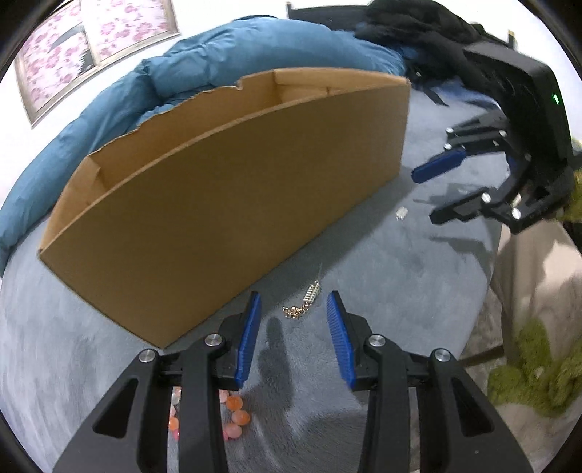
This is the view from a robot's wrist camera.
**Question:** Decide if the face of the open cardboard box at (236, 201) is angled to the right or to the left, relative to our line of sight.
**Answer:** To the right.

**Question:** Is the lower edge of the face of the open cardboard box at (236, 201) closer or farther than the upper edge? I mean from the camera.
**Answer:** Farther.

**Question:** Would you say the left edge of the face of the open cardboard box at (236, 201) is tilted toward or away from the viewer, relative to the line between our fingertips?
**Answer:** Toward the viewer.

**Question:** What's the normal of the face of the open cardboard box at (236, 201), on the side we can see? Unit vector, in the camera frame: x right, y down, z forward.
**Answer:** (0.64, 0.52, -0.57)

